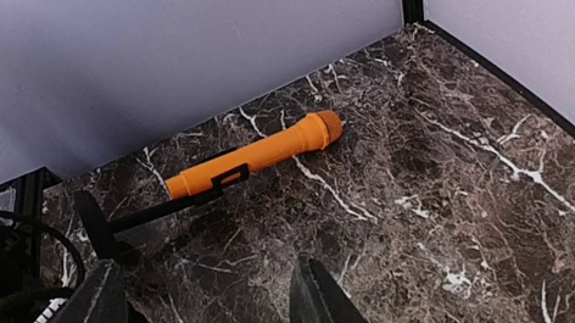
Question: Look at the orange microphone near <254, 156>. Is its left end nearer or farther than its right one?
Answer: nearer

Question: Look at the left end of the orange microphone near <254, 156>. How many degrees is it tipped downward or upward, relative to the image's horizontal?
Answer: 22 degrees down

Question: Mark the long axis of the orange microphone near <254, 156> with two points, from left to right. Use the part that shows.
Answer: <168, 189> and <340, 121>

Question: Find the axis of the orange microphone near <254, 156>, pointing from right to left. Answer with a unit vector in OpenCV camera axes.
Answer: x=-0.86, y=0.36, z=-0.35

